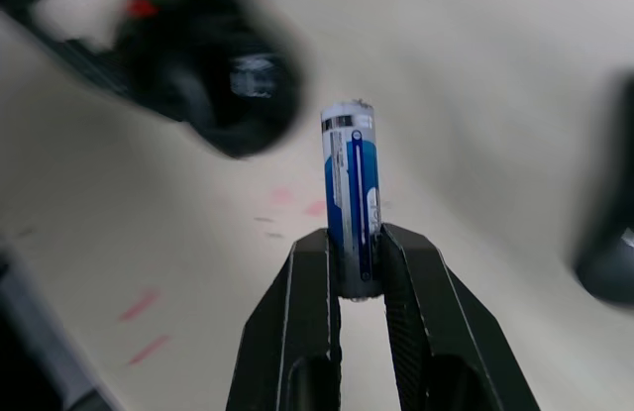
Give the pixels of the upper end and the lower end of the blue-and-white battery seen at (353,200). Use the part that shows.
(348,101) and (358,298)
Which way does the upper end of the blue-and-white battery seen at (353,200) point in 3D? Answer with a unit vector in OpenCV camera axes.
(-0.05, -1.00, 0.06)
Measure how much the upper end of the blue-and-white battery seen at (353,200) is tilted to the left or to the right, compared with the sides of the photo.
to the left by 3°
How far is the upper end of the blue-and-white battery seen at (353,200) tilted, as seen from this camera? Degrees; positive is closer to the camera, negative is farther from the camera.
-4
